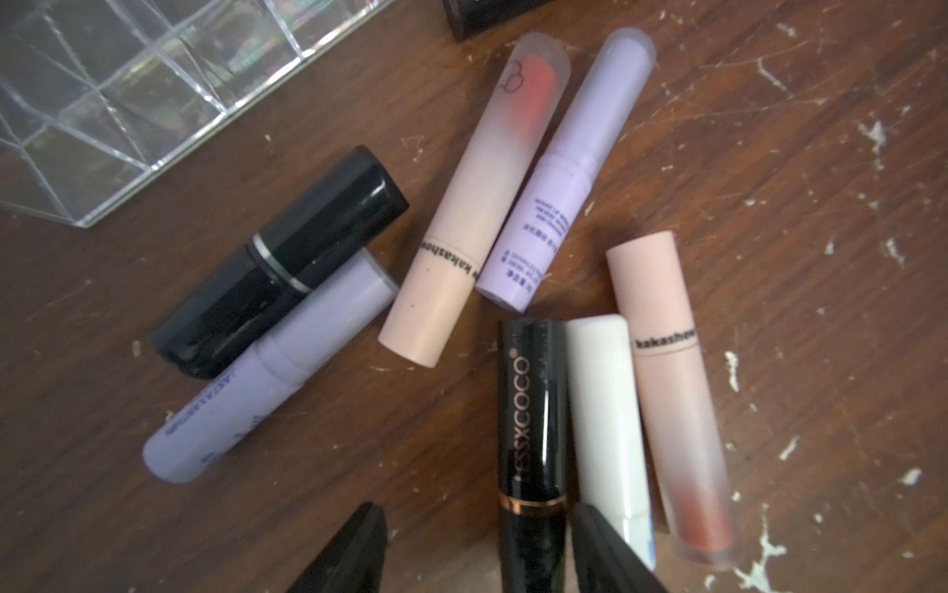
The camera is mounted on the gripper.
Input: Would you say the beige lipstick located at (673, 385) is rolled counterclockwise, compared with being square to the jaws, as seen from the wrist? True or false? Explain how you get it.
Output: Ends: upper (642, 237); lower (710, 568)
Axis, lower to upper (right, down, forward): x=-0.24, y=-0.97, z=0.02
Fingers: x=0.00, y=-0.39, z=0.92
Result: true
